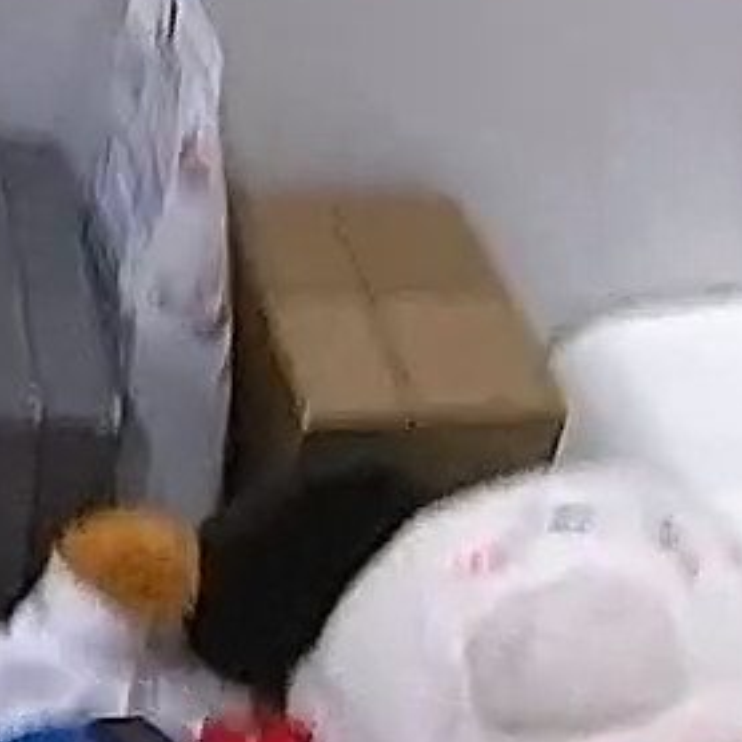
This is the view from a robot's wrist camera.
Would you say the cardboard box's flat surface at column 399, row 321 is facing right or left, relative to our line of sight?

right

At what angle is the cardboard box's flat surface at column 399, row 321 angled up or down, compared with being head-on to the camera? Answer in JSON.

{"direction": "up", "degrees": 54}

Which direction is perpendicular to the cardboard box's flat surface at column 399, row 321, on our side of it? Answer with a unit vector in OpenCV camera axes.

x=0.18, y=-0.78, z=-0.60

